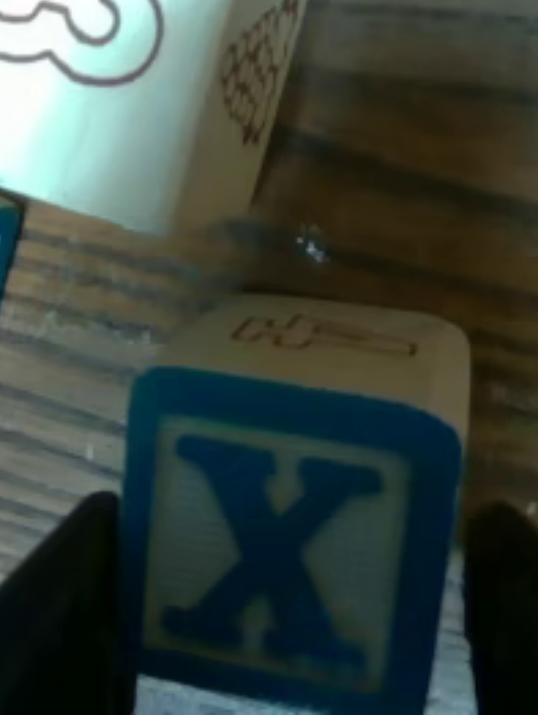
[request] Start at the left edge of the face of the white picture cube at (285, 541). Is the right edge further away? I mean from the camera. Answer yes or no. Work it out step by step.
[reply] Normal (right, down, forward): (-0.23, 0.28, -0.93)
Result: No.
